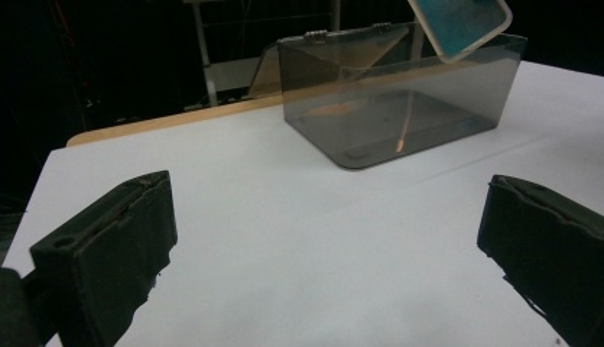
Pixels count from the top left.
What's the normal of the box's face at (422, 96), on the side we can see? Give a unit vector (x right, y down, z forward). x=0.43, y=0.49, z=-0.76
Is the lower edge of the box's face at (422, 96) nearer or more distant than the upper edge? more distant
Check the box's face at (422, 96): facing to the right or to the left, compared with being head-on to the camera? right
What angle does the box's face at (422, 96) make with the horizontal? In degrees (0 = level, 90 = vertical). 89 deg
